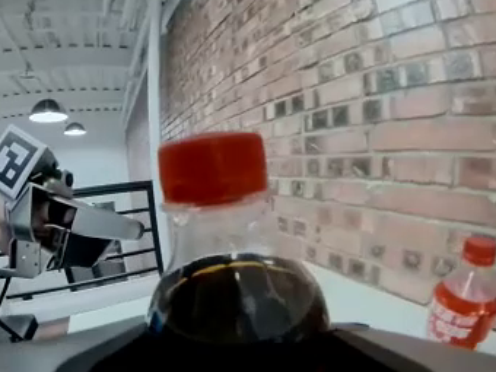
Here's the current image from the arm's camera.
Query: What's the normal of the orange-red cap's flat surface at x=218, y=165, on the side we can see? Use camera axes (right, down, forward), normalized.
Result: [0.07, -0.04, -1.00]
